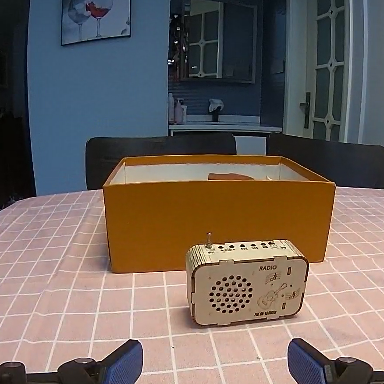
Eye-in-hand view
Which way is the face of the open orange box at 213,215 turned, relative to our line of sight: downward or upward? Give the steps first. Normal (right, down, forward): (0.07, 0.27, -0.96)
Result: Down.
